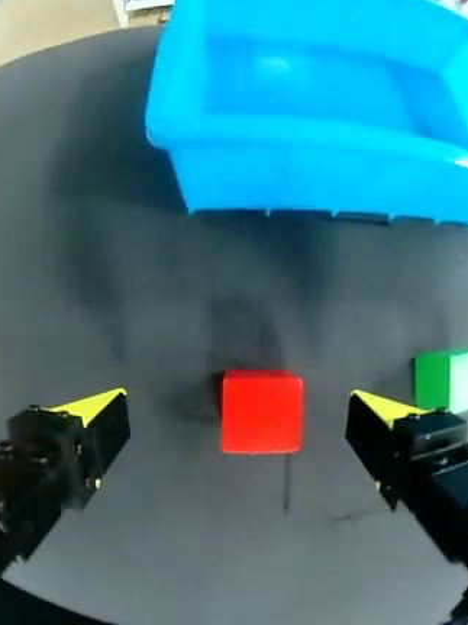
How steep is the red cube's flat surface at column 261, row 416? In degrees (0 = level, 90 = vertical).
2 degrees
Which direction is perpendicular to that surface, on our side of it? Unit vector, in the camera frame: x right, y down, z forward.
[0.04, -0.13, -0.99]
